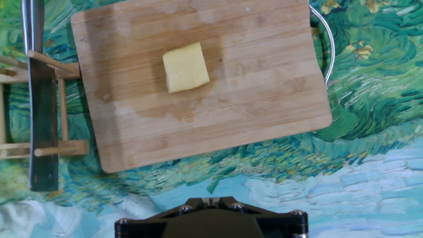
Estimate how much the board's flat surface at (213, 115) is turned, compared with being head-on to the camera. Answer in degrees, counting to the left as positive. 2
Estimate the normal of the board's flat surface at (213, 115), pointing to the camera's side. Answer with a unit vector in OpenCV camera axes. (-0.04, -0.01, -1.00)
